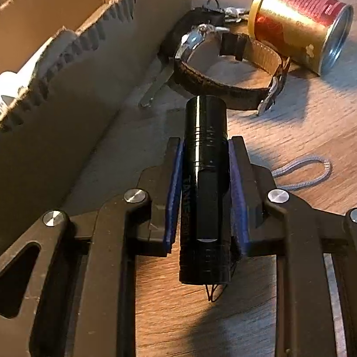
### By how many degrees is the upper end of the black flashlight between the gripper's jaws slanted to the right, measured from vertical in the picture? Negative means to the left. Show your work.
Ends: upper (x=206, y=95); lower (x=204, y=286)
Result: 1

